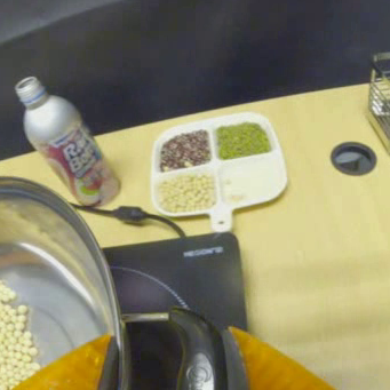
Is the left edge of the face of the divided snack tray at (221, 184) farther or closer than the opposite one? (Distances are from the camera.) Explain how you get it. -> Normal (right, down, forward): (-0.29, -0.61, -0.74)
Result: Farther
